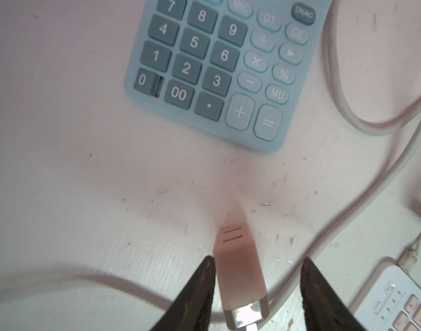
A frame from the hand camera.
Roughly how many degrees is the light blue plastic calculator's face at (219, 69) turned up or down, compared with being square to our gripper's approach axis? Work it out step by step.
Normal (right, down, forward): x=-0.15, y=0.09, z=-0.98
Fingers: x=0.21, y=-0.46, z=0.86
Result: 22 degrees up
